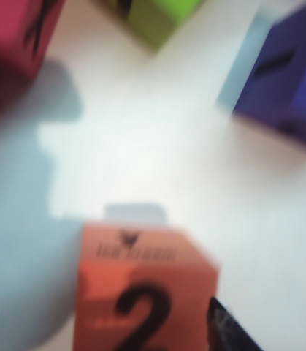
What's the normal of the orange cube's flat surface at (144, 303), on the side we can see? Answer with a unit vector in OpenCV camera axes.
(0.18, 0.09, -0.98)
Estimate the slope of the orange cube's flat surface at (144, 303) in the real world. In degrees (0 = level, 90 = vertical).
2°
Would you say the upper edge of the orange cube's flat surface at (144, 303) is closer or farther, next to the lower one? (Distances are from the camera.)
closer
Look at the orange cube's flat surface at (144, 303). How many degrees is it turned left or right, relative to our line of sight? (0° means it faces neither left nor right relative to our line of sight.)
right by 10°
